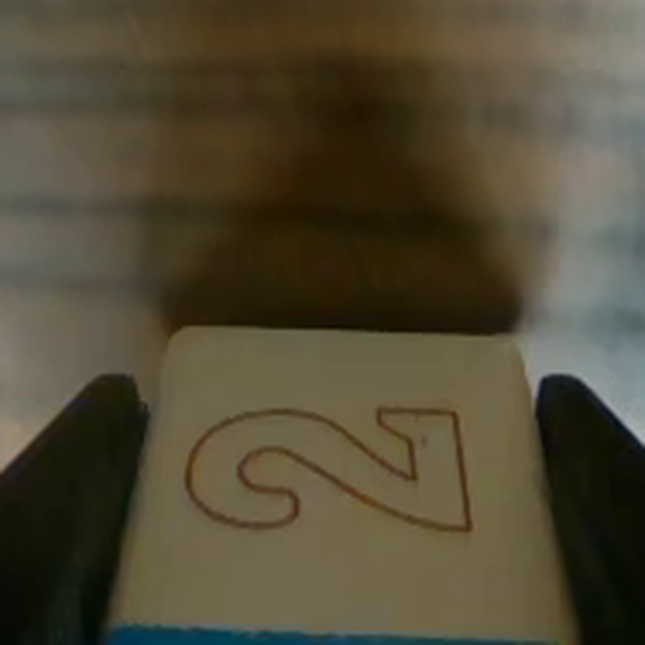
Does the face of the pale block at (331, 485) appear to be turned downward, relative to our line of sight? no
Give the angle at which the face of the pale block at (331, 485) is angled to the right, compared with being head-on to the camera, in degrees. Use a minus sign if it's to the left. 5
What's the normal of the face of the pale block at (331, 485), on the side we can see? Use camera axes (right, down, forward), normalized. [0.06, -0.78, -0.62]
